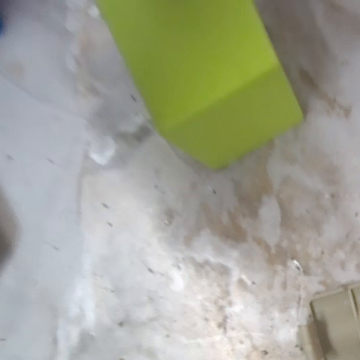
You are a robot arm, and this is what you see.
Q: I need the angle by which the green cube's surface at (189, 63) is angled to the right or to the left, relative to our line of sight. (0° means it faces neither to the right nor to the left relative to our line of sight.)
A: Left by 26°
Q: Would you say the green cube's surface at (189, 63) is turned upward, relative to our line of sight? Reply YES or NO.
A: YES
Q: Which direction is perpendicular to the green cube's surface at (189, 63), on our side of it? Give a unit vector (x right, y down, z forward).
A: x=-0.46, y=-0.17, z=-0.87
